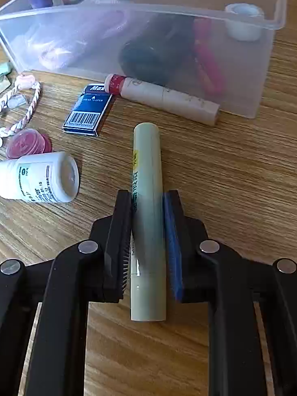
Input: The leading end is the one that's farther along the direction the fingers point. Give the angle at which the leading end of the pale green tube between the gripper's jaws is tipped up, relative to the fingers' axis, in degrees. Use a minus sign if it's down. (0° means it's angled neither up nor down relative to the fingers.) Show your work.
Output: Ends: upper 145,122; lower 149,321
Axis, lower to upper (right, down, forward): [-0.02, -0.93, 0.36]
Fingers: [-0.02, -0.48, 0.88]
Result: 40
